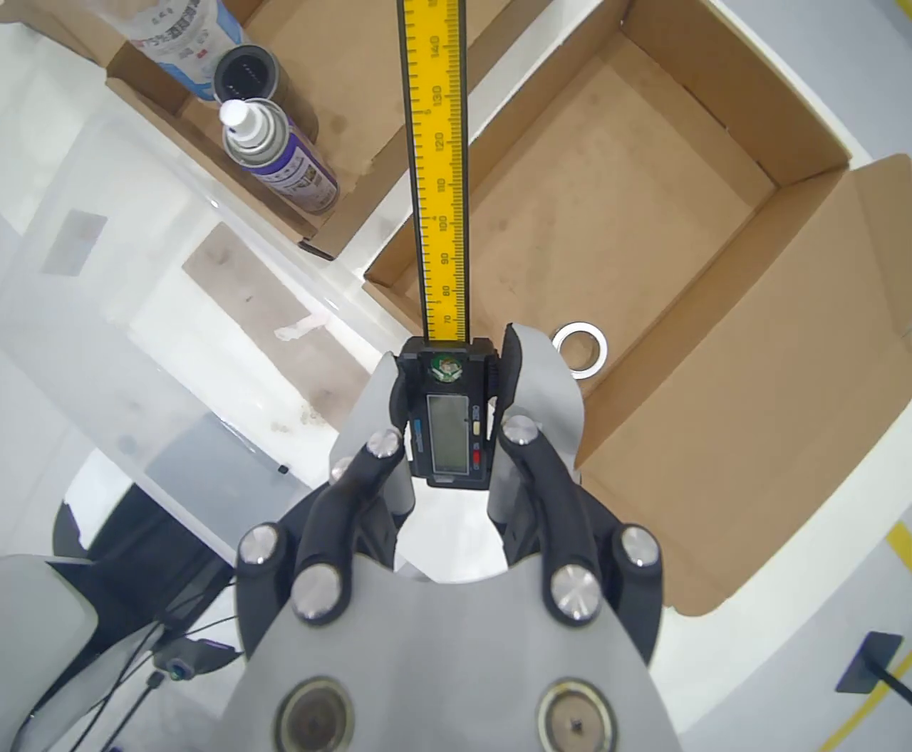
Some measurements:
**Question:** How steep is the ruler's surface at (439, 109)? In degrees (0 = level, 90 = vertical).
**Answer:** 23°.

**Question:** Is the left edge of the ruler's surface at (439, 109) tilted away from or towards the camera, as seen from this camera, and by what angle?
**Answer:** Away by 4°.

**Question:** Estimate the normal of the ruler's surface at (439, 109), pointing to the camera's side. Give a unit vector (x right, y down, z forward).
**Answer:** x=-0.02, y=0.54, z=-0.84

